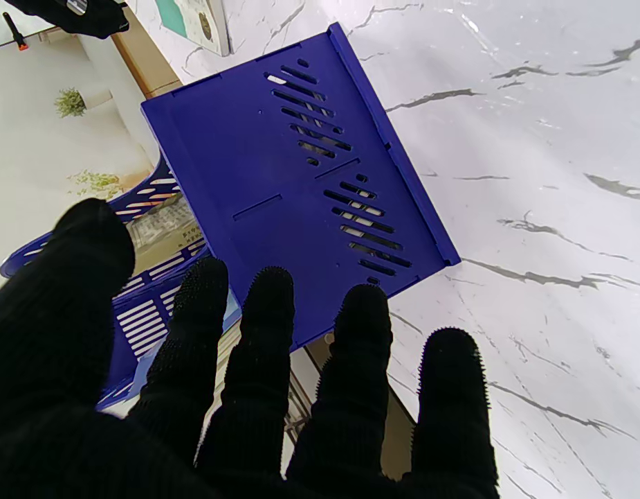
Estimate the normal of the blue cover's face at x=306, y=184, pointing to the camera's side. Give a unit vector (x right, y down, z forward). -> x=0.31, y=-0.14, z=-0.94
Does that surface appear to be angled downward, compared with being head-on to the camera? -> nope
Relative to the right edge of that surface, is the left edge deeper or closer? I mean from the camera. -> closer
